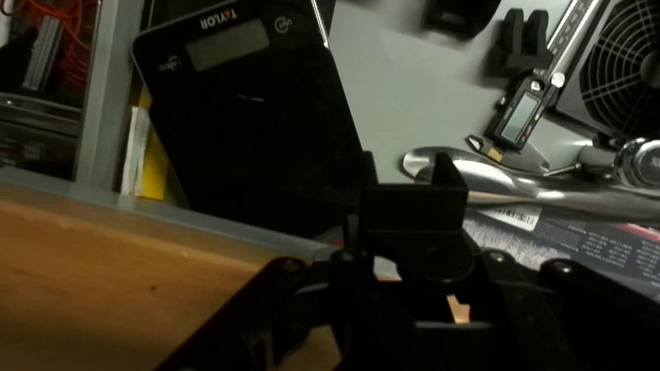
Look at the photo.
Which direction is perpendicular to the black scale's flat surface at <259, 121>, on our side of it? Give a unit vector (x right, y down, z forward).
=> [-0.06, 0.16, -0.99]
